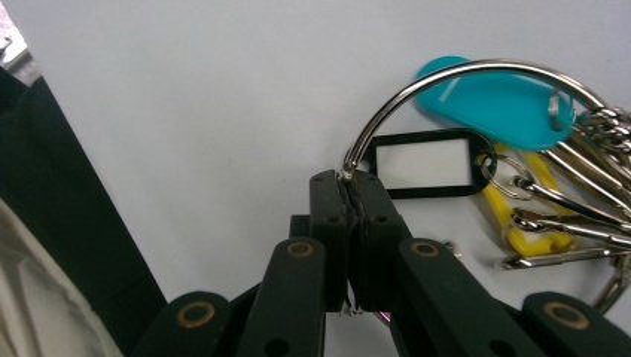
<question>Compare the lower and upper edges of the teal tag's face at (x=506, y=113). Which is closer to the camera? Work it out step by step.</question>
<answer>Normal (right, down, forward): x=-0.22, y=-0.16, z=-0.96
Result: the lower edge</answer>
